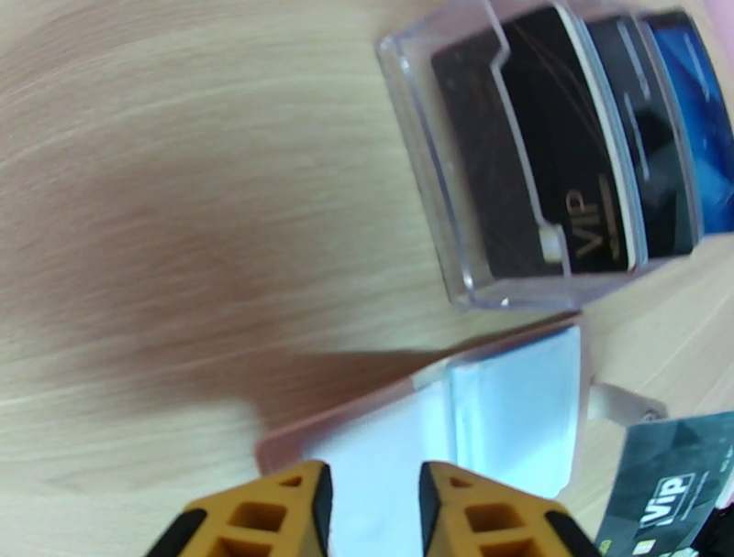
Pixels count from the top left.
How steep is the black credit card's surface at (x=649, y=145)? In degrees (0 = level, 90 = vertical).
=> 41°
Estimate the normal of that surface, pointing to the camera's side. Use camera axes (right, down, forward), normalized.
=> [-0.38, 0.28, -0.88]
